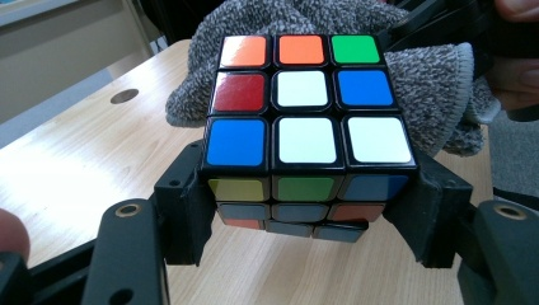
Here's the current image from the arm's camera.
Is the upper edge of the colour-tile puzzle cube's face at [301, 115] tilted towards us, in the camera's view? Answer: no
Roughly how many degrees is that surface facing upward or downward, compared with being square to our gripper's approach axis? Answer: 44 deg up
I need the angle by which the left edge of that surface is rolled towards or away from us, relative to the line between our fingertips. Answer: 1 deg away
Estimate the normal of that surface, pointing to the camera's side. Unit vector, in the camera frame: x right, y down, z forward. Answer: x=-0.02, y=-0.45, z=-0.90
